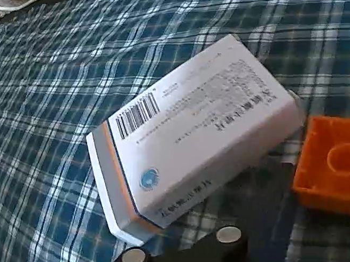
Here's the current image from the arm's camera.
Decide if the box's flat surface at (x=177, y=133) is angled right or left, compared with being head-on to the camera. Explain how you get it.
Normal (right, down, forward): (-0.49, -0.53, -0.70)
Result: left
